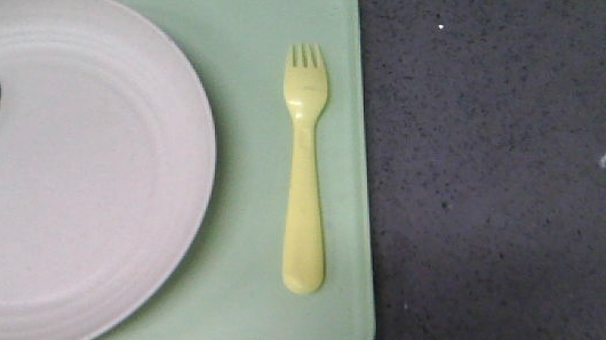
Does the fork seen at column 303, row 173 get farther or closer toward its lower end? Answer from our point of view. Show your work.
Ends: lower column 304, row 293; upper column 303, row 44
Axis, upper to lower (right, down, forward): [0.01, 0.90, -0.44]
Result: Closer.

